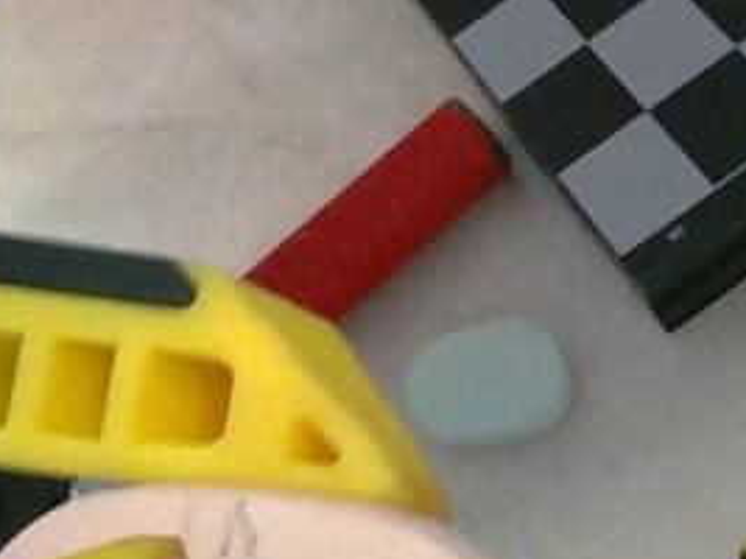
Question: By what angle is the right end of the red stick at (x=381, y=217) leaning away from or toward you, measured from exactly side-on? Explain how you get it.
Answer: Ends: right (x=491, y=131); left (x=269, y=305)
Axis, left to right (right, down, forward): (0.79, -0.61, -0.07)
Result: Toward me by 2 deg.

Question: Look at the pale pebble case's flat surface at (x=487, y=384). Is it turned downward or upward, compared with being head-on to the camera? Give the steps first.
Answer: Normal (right, down, forward): (-0.38, -0.33, -0.87)
Result: Upward.

